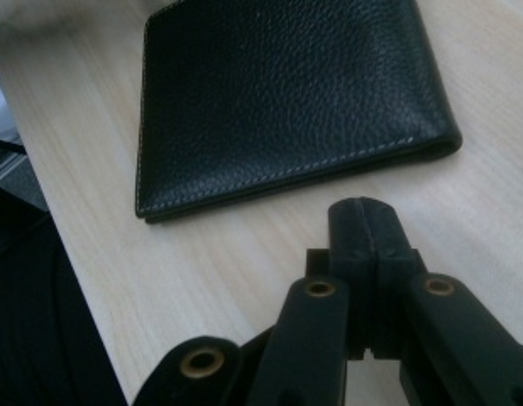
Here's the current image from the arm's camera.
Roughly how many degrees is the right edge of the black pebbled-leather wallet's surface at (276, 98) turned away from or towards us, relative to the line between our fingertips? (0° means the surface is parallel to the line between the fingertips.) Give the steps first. Normal (right, down, forward): [-0.40, -0.29, -0.87]
Line between the fingertips: [0.99, 0.01, -0.16]
Result: 15 degrees towards us
